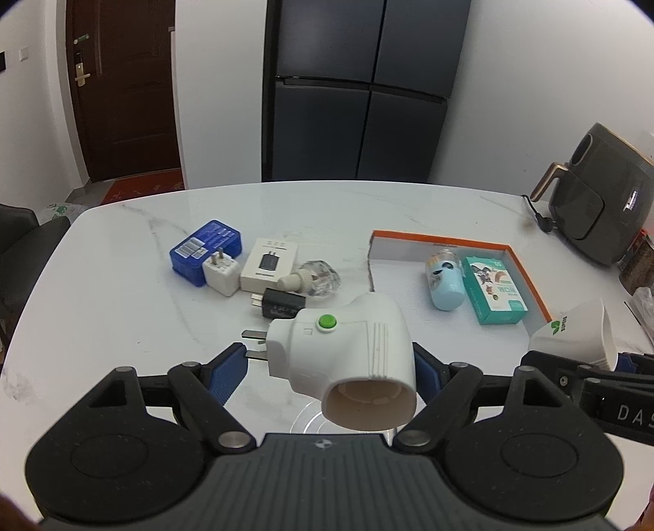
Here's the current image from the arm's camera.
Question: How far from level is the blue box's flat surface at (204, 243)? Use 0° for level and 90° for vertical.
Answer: 2°

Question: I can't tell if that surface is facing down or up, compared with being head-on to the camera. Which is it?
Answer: up

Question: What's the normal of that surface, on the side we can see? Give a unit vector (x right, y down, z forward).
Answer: x=0.10, y=-0.71, z=-0.69

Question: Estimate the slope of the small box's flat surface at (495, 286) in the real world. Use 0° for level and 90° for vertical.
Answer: 2°

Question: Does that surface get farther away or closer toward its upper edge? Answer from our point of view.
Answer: farther away

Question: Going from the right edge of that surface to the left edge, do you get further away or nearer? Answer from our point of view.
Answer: nearer

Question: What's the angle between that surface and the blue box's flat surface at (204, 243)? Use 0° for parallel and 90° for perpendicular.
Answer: 0°

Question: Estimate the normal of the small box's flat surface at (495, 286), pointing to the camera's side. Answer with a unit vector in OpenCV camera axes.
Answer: x=0.11, y=-0.71, z=-0.69

